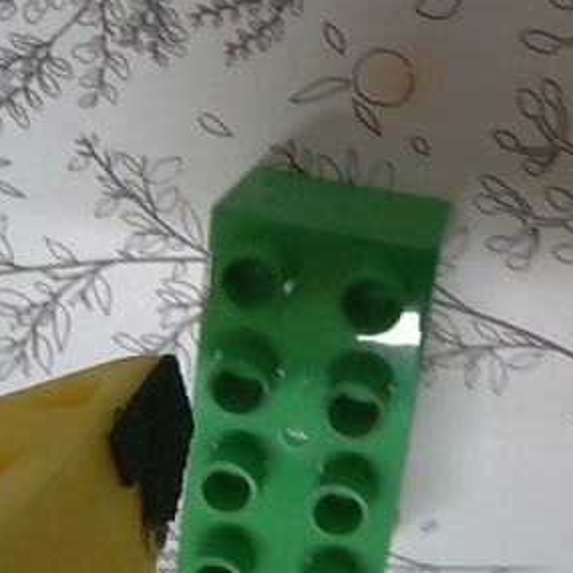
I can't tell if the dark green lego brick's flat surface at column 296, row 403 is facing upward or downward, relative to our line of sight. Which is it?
down

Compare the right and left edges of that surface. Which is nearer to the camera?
right

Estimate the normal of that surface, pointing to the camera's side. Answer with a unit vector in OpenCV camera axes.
[-0.28, 0.42, -0.86]

